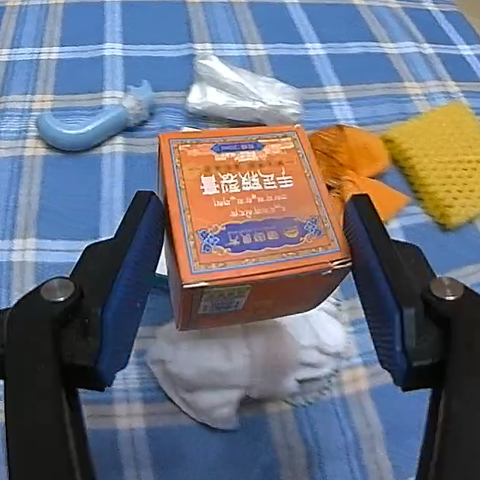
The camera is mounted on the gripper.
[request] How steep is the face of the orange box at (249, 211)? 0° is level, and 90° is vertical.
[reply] 1°
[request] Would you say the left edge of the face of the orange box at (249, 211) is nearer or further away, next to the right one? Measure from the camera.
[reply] nearer
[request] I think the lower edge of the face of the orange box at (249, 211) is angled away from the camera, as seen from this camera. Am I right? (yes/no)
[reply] no
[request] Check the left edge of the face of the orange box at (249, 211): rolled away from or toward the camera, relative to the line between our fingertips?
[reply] toward
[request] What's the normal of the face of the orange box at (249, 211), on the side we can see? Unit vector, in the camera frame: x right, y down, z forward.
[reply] [0.13, -0.41, -0.90]
